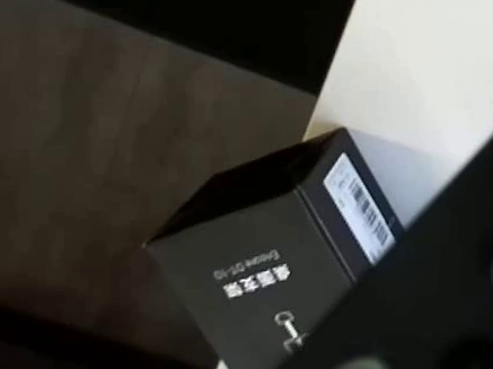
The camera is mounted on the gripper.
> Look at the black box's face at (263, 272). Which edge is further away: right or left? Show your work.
Normal (right, down, forward): x=-0.40, y=0.49, z=-0.77
Result: the left edge
